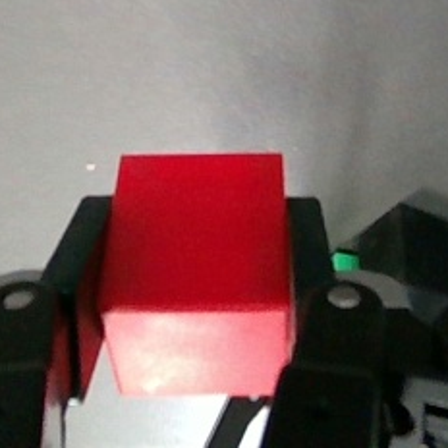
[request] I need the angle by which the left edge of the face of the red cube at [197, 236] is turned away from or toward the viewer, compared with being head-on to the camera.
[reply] 2 deg away from the viewer
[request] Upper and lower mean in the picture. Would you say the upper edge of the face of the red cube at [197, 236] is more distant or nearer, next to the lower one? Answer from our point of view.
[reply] more distant
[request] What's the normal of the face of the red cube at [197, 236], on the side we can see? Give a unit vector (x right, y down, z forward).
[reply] (0.00, -0.53, -0.85)
